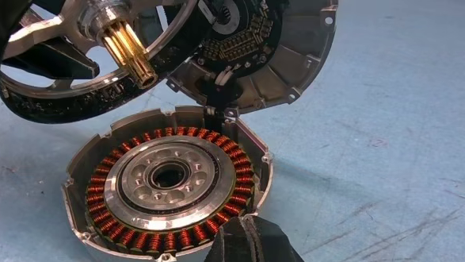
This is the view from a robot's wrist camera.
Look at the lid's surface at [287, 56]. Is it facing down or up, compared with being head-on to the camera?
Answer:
Down
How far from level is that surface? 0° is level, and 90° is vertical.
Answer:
90°
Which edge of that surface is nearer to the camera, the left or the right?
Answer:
Right
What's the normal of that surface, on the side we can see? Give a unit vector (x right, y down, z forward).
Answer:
x=-0.47, y=0.56, z=-0.68
